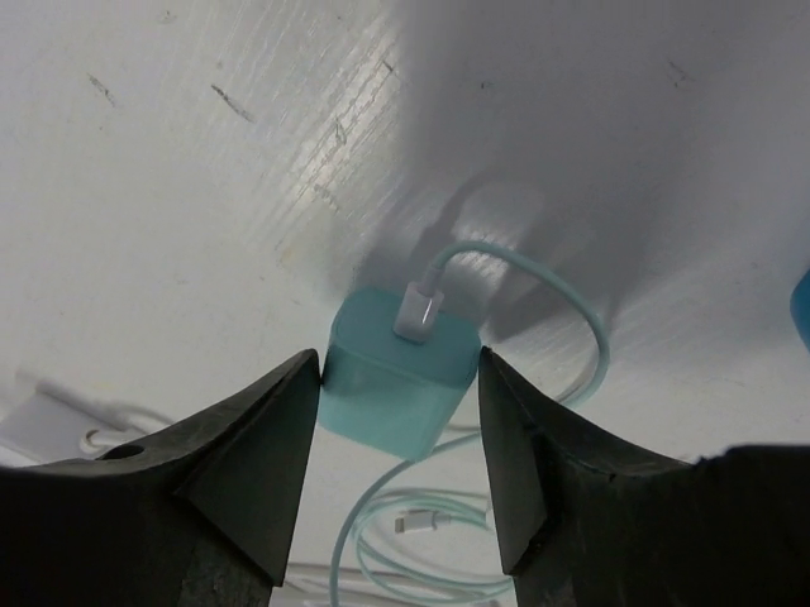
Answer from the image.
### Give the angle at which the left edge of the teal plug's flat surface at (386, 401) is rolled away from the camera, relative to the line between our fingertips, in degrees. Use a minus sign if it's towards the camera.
12

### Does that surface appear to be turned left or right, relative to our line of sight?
Left

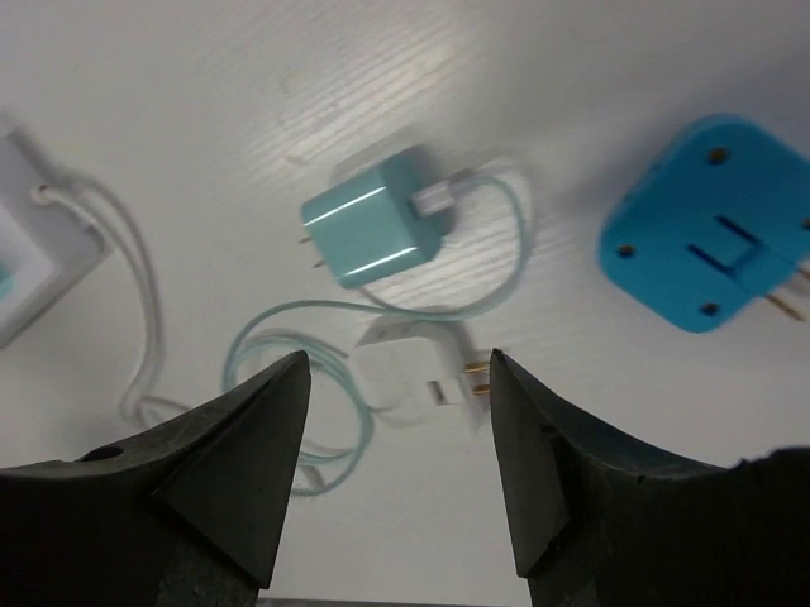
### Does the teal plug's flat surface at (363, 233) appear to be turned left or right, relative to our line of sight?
Left

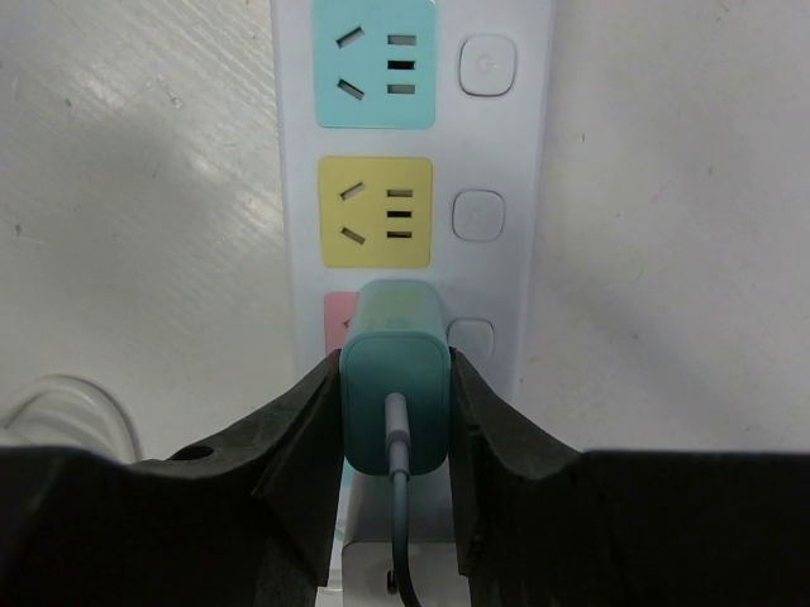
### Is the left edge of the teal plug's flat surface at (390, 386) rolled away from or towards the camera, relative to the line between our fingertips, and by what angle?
Towards the camera by 3°

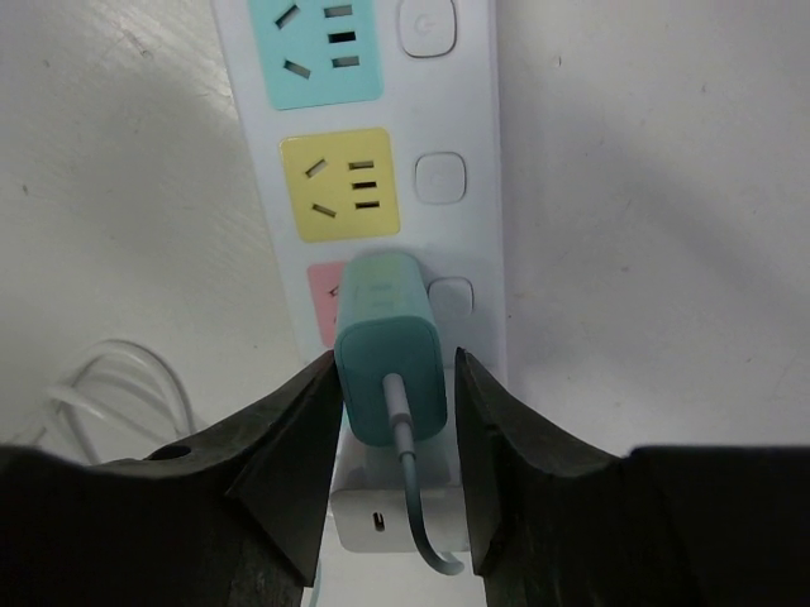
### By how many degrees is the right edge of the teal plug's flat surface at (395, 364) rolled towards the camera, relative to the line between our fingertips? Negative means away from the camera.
-5

